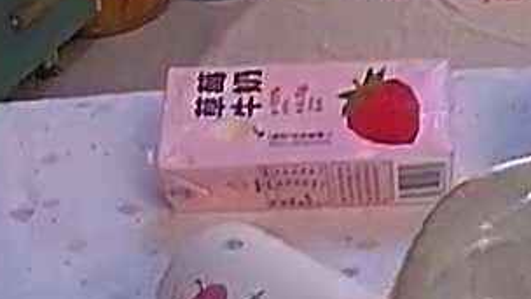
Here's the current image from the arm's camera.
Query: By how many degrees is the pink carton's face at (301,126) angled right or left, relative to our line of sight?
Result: left by 7 degrees
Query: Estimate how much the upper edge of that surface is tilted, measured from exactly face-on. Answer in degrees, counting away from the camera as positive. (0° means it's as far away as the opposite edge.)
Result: 35
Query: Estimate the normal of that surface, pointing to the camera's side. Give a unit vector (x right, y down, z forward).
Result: (-0.12, -0.55, -0.83)
